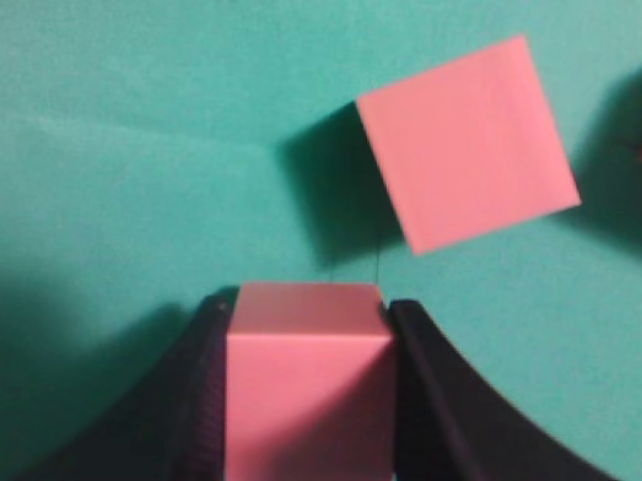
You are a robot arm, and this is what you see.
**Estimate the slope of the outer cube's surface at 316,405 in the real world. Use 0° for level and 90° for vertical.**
10 degrees

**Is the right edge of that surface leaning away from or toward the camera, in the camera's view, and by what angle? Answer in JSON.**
{"direction": "away", "degrees": 1}

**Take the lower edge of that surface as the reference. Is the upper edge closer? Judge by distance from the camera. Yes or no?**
yes

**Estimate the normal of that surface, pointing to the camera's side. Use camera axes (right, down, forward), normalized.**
(0.03, 0.23, -0.97)

